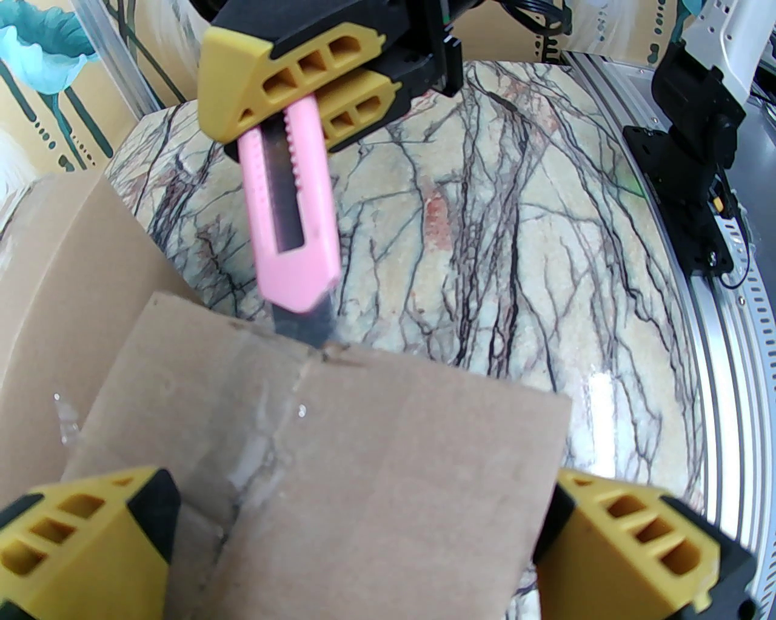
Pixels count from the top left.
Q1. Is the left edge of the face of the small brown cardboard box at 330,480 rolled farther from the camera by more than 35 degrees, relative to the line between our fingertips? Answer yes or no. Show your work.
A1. Normal (right, down, forward): [-0.19, -0.49, -0.85]
Line between the fingertips: [0.99, 0.00, 0.14]
Result: no

